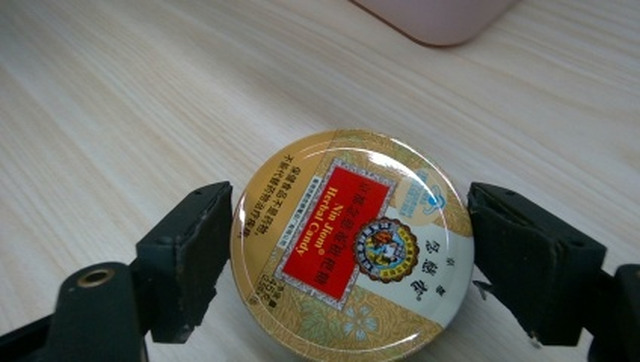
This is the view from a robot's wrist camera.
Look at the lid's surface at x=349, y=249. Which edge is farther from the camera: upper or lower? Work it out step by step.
Normal (right, down, forward): (-0.09, -0.40, -0.91)
Result: upper
